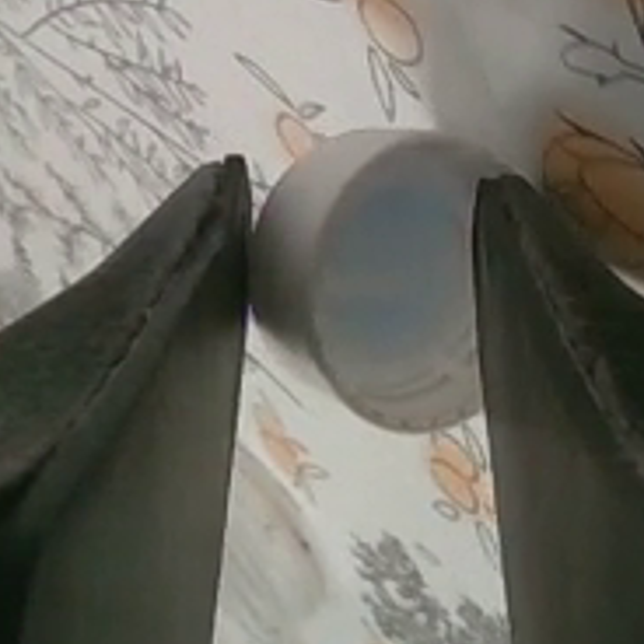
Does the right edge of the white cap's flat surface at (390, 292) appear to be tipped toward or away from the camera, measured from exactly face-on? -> Away from the camera.
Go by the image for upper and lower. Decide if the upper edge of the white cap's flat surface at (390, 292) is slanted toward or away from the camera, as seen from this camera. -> Toward the camera.
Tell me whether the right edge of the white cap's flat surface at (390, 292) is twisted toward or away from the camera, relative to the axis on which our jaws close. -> Away from the camera.
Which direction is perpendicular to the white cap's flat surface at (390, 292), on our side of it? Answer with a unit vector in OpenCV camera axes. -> x=0.46, y=0.30, z=-0.84
